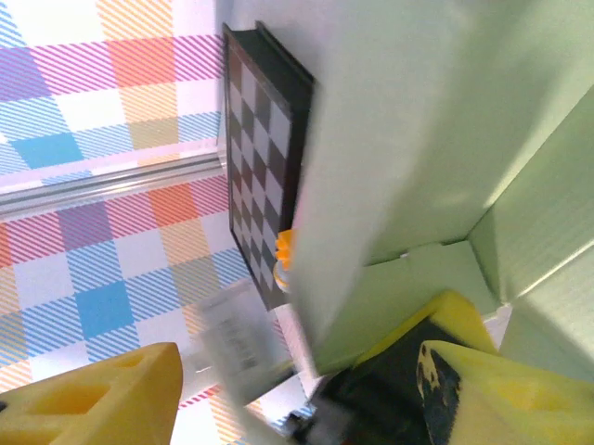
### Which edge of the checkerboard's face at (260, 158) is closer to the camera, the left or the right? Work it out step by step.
Normal (right, down, forward): (-0.89, 0.26, -0.37)
Result: right

